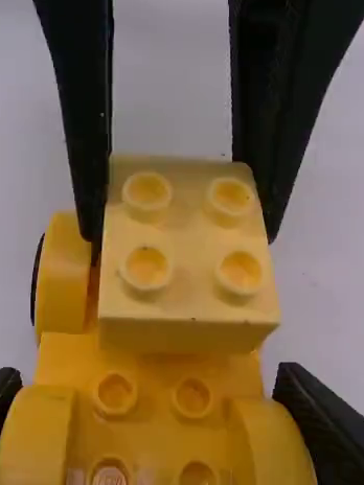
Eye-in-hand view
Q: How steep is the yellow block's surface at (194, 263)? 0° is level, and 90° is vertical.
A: 7°
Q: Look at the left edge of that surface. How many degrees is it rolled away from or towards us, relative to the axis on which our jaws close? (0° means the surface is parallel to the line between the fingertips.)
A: 7° towards us
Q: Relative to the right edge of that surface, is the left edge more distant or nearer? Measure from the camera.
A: nearer
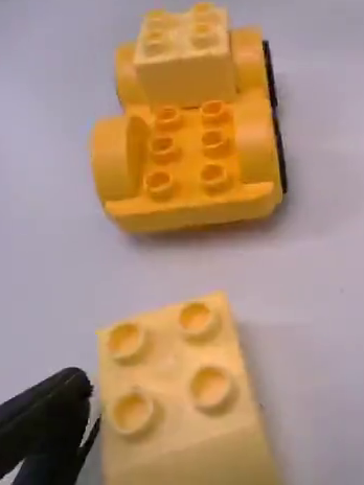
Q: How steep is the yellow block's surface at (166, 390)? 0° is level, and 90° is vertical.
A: 2°
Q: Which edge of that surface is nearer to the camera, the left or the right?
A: the right edge
